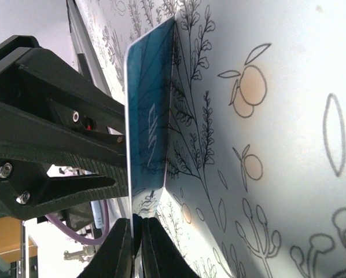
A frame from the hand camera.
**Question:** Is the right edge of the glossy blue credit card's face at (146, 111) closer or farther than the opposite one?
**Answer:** farther

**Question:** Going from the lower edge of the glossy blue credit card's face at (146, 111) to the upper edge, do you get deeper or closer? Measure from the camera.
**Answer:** closer

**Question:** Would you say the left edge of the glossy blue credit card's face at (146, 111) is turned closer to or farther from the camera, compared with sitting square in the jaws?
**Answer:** closer

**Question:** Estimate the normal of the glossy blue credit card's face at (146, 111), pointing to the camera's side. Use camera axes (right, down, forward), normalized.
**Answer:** x=0.93, y=0.25, z=-0.28

